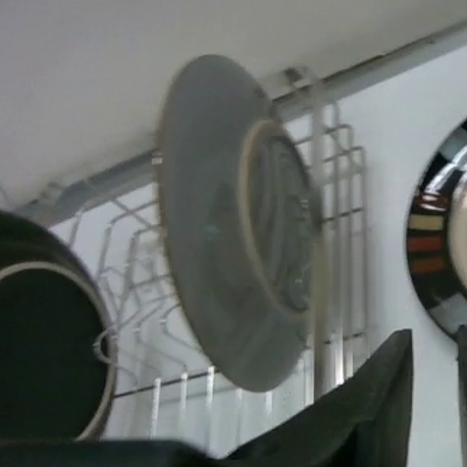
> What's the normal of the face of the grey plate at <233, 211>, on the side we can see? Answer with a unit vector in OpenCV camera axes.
x=0.72, y=-0.18, z=-0.66
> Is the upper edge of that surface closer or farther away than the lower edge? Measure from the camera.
farther away
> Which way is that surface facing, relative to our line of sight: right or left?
right
